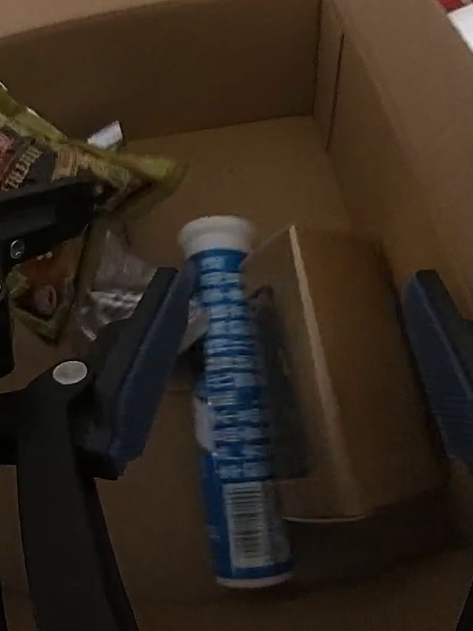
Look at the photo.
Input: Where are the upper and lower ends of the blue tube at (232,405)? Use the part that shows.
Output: (220,216) and (255,588)
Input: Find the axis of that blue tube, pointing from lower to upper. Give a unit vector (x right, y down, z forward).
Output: [-0.07, -0.96, 0.28]
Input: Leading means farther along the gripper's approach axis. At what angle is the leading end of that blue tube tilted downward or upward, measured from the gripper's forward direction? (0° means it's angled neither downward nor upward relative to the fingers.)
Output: Up by 40 deg.
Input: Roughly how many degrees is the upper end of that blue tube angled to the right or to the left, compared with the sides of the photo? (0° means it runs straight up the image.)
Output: Left by 5 deg.
